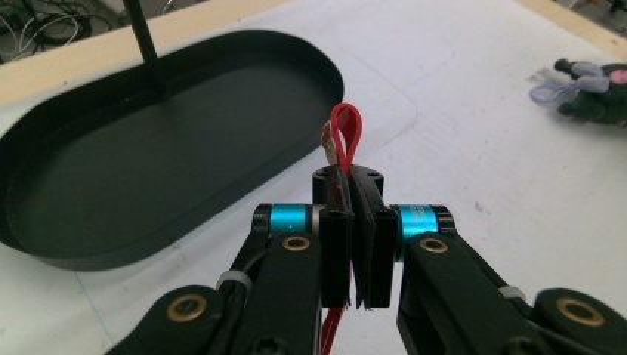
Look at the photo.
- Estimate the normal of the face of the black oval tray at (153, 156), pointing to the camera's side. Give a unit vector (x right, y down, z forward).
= x=0.13, y=-0.52, z=-0.84
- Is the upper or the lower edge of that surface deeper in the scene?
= The upper edge.
